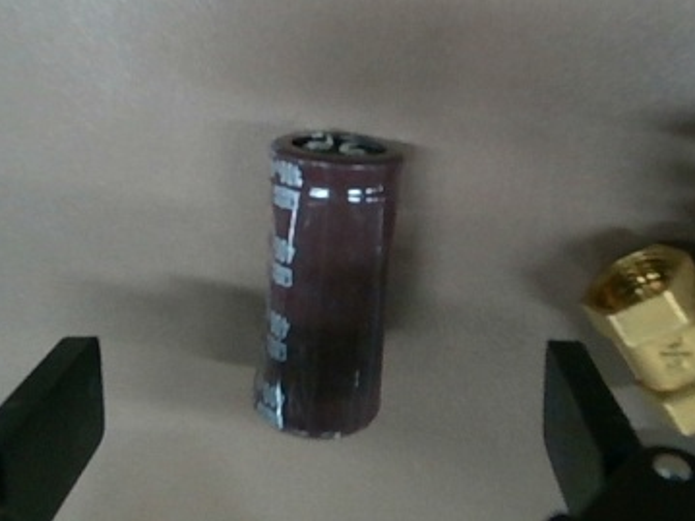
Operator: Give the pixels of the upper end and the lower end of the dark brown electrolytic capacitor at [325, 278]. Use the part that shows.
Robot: [332, 132] and [317, 437]
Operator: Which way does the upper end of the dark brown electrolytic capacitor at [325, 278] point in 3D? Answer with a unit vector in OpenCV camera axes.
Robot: x=0.05, y=-0.93, z=-0.35
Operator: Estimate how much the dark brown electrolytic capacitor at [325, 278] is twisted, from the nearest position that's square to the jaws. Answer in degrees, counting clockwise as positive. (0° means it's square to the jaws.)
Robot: 4
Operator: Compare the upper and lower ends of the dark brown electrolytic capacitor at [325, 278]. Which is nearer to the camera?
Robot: The upper end
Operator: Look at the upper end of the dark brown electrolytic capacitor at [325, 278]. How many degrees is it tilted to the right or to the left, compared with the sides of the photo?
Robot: To the right by 3 degrees
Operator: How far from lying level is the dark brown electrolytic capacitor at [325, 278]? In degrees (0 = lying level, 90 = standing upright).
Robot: 1 degree
